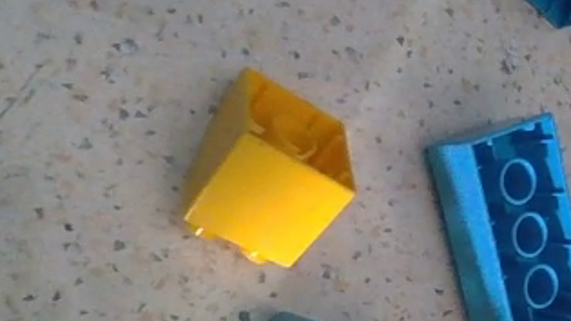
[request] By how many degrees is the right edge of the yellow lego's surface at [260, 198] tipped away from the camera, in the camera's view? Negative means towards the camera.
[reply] -1
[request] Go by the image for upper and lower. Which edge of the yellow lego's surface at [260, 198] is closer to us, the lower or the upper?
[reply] Upper
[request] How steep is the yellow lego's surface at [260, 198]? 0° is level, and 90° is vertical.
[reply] 41°
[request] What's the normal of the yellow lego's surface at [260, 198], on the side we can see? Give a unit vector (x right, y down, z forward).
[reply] (0.01, 0.53, -0.85)
